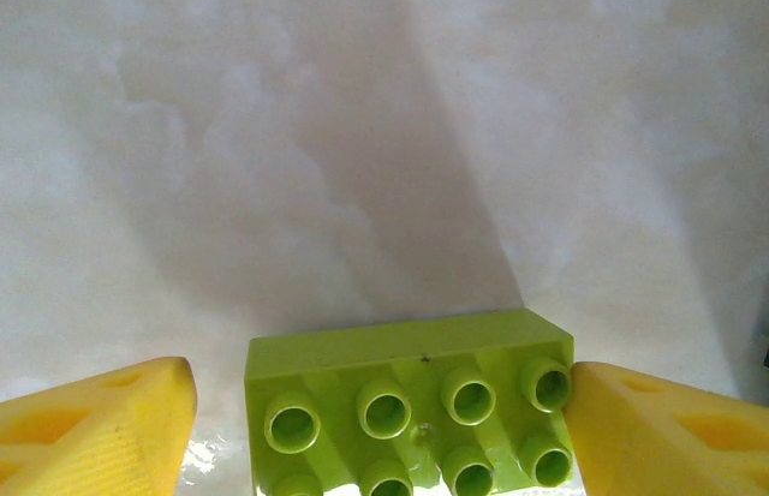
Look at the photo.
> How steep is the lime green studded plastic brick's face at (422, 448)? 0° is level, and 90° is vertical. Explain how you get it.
Normal (right, down, forward): [0.16, 0.17, -0.97]
Up: [0.08, 0.18, -0.98]
Result: 5 degrees.
